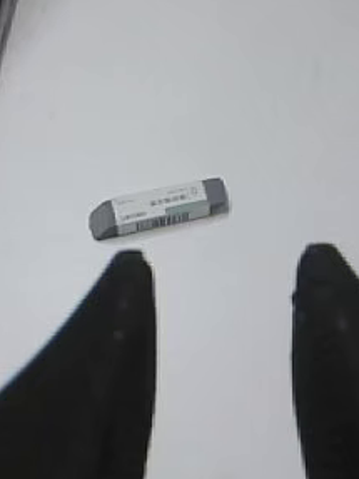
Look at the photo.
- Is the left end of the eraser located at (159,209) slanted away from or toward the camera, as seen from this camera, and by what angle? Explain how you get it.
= Ends: left (90,225); right (227,193)
Axis, right to left (right, down, forward): (-0.97, 0.23, -0.11)
Result: toward by 6 deg
